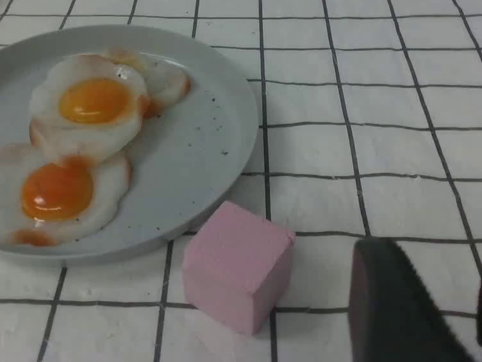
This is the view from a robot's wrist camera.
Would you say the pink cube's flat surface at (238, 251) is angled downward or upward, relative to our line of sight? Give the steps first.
Normal (right, down, forward): x=-0.04, y=-0.66, z=-0.75
Result: Up.
